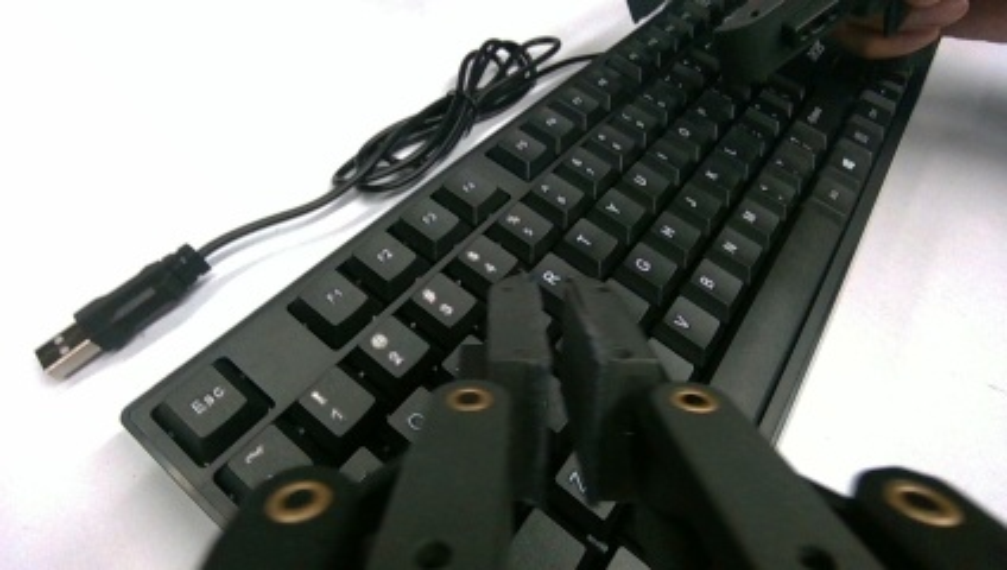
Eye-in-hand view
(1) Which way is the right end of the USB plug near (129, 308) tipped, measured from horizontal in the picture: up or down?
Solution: Up.
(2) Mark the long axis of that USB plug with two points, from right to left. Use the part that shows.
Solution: (201, 255) and (45, 370)
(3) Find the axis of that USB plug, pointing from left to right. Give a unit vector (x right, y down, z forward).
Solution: [0.61, -0.66, 0.44]
